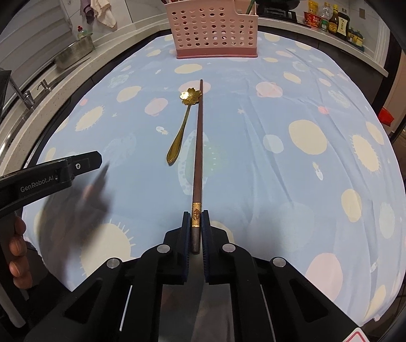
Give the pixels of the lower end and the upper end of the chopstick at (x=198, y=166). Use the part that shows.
(x=194, y=254) and (x=201, y=79)
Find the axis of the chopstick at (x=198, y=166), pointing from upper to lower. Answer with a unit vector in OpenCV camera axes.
x=-0.02, y=0.85, z=-0.53
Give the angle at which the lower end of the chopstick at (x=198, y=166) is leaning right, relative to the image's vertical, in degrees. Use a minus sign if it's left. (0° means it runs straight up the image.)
-2
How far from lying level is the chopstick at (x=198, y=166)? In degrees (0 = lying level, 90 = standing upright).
2 degrees
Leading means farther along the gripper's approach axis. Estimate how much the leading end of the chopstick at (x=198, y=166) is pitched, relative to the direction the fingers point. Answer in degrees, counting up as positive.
45
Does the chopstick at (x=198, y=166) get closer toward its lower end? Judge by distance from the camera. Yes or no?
Yes
